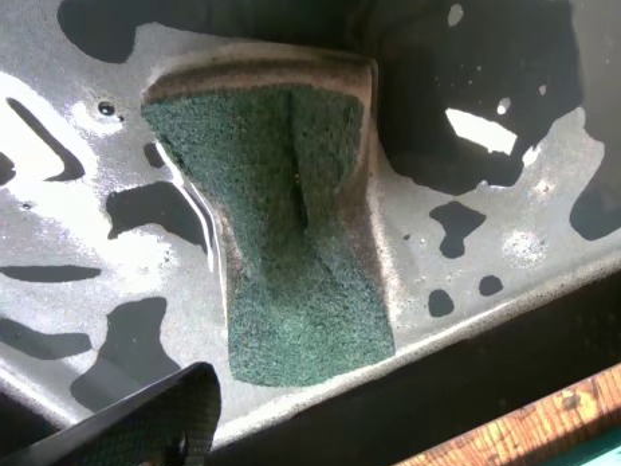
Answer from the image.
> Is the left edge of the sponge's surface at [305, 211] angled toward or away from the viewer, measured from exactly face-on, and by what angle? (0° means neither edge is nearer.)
toward the viewer by 6 degrees
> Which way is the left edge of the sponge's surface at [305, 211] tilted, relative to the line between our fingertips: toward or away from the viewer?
toward the viewer
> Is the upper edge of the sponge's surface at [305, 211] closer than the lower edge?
yes
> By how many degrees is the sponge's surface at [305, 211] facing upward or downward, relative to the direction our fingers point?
downward by 4 degrees
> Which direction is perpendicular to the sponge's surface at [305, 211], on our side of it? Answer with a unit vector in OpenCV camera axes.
(0.10, 0.47, -0.88)
